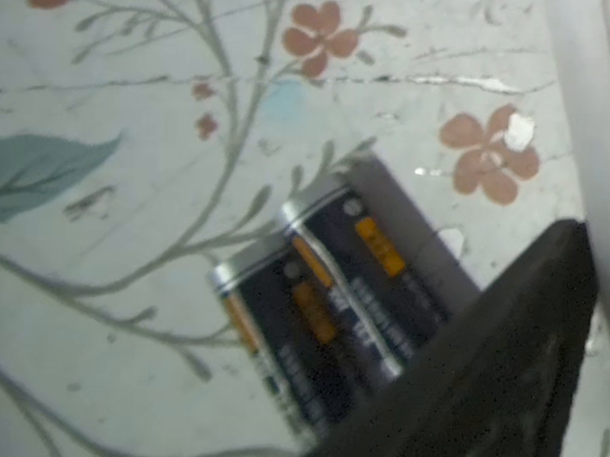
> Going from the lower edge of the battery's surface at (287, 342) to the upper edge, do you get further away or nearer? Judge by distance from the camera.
nearer
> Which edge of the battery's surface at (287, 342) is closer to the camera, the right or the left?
right
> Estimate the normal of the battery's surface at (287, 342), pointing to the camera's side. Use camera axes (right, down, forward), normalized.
x=-0.30, y=0.15, z=-0.94
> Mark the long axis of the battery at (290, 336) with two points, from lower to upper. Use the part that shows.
(336, 426) and (245, 247)
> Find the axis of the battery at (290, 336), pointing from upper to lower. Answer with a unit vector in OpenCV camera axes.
x=0.48, y=0.88, z=-0.01
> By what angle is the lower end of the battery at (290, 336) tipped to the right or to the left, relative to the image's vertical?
right by 27°
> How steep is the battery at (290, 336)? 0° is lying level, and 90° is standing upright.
1°
